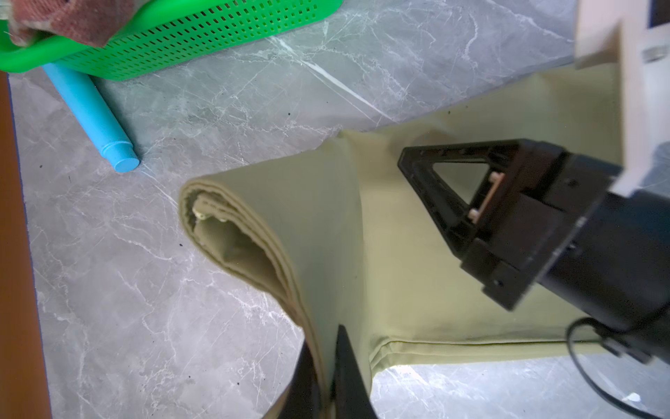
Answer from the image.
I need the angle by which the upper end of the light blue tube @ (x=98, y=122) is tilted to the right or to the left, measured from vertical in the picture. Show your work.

Ends: upper (x=57, y=61); lower (x=130, y=170)
Result: 34 degrees left

